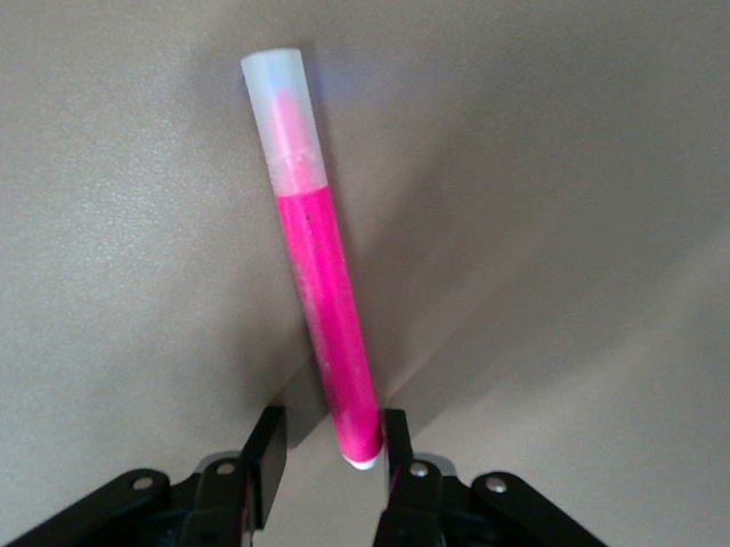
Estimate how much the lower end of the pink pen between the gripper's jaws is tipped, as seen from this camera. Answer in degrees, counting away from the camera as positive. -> 20
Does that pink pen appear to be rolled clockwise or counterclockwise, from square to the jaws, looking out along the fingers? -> counterclockwise
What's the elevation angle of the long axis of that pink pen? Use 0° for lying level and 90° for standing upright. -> 1 degree
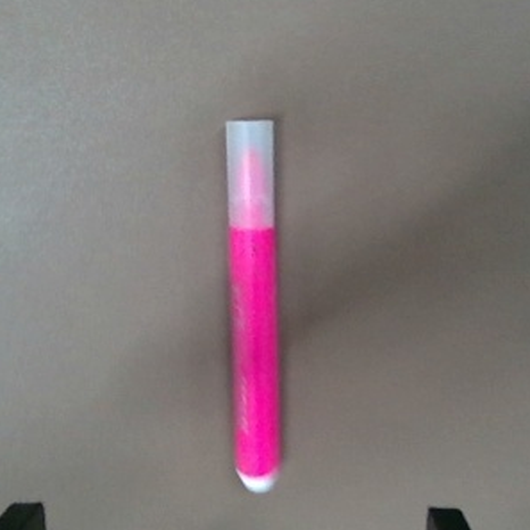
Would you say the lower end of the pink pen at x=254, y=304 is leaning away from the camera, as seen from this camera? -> yes
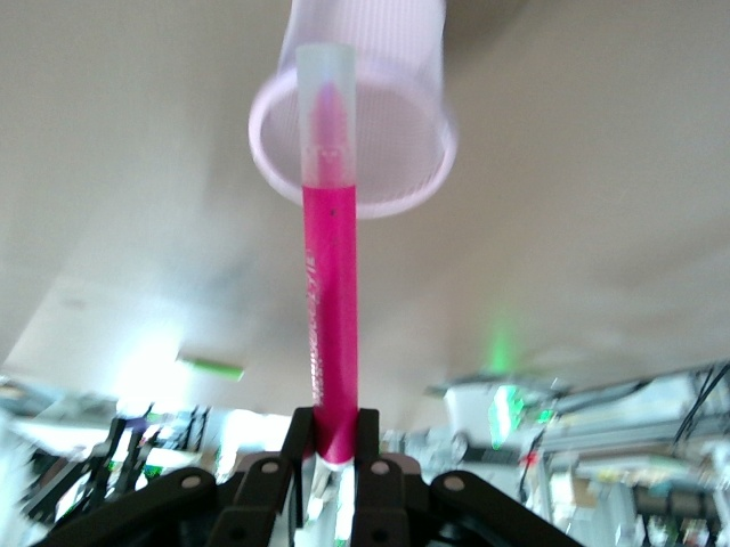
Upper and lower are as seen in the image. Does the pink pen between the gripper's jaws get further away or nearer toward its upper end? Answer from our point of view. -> nearer
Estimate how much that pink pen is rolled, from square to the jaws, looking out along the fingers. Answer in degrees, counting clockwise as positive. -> 0
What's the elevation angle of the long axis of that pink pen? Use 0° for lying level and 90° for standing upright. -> 42 degrees
